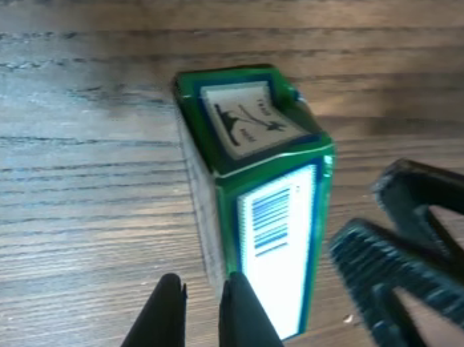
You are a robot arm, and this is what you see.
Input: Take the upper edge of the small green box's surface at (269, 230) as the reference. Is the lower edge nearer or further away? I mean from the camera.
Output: further away
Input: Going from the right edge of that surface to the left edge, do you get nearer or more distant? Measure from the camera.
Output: nearer
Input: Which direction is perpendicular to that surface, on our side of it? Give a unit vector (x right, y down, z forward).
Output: x=0.37, y=0.62, z=-0.69
